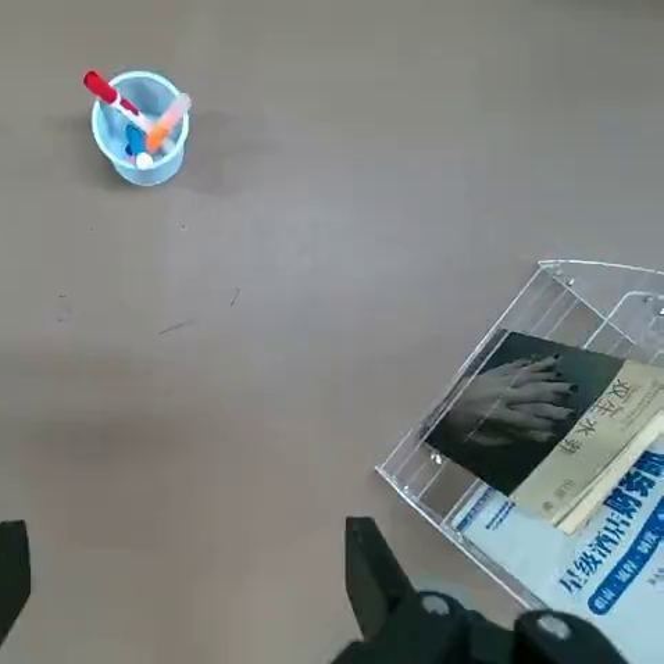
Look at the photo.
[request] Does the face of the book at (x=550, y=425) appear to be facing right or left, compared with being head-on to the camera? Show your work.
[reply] Normal (right, down, forward): x=-0.68, y=-0.61, z=-0.41
Result: Left
